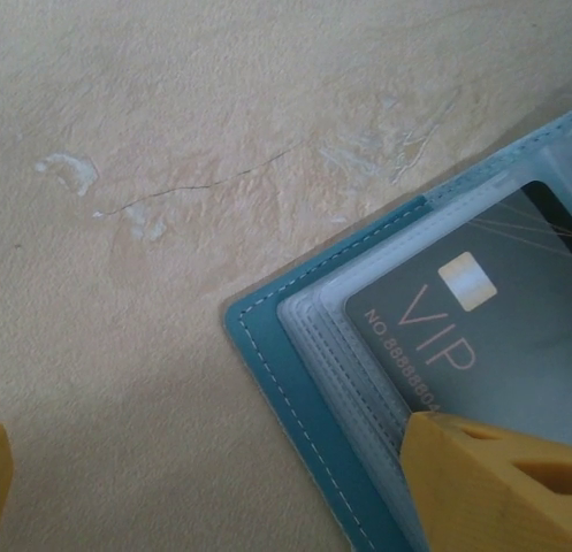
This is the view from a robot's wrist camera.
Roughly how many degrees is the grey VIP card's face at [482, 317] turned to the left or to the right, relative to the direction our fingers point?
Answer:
To the left by 1 degree.
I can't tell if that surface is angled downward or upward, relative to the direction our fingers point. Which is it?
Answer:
Upward.
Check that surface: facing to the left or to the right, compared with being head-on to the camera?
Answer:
To the right.
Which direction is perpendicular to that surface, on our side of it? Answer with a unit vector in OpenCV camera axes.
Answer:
(0.17, -0.11, -0.98)
